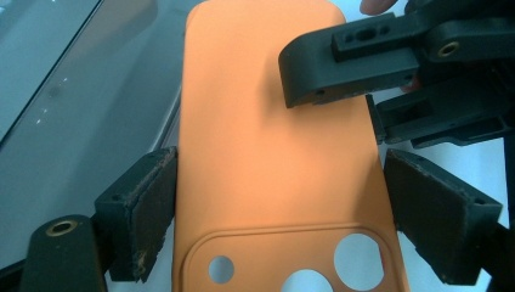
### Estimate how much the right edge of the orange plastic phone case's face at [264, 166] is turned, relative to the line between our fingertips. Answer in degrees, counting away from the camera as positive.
1

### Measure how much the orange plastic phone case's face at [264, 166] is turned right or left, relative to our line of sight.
right by 3 deg

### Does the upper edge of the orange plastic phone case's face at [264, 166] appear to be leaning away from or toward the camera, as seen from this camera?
away

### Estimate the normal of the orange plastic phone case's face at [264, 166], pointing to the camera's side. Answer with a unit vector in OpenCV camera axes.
[0.02, -0.37, -0.93]

